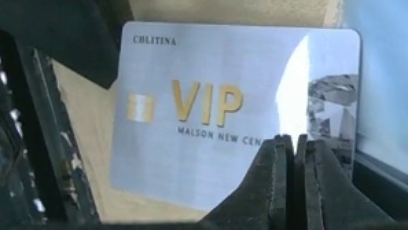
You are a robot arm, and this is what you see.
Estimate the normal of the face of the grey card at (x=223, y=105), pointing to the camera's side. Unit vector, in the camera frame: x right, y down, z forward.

x=-0.66, y=0.04, z=-0.75

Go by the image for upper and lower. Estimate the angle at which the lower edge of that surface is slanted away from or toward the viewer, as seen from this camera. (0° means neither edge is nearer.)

Away by 2°.

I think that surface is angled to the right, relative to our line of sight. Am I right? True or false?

False.

